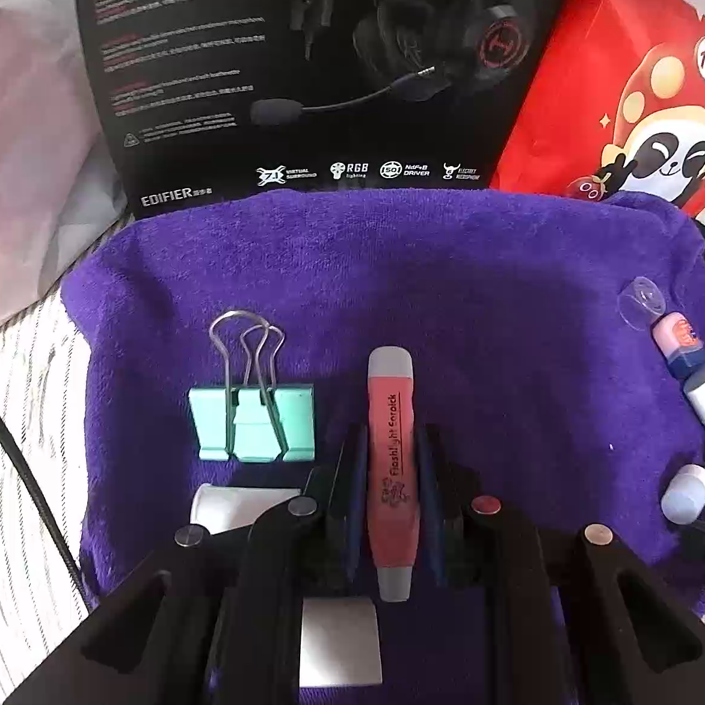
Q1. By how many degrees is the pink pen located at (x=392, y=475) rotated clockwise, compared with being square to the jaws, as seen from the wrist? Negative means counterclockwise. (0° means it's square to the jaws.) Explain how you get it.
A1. Ends: upper (x=390, y=346); lower (x=394, y=601)
Axis, lower to upper (right, down, forward): x=0.03, y=-0.91, z=0.42
Fingers: x=0.09, y=-0.30, z=0.95
Result: -1

